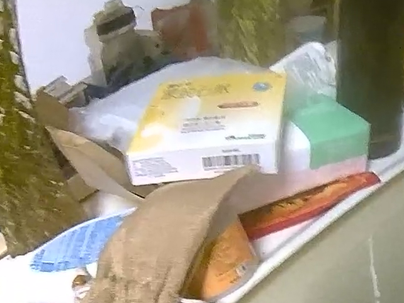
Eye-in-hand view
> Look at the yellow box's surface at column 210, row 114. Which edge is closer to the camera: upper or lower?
Lower.
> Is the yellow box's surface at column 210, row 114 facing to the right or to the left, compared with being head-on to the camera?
Left.
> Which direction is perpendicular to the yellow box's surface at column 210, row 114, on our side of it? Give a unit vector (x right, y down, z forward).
(-0.16, -0.80, -0.58)
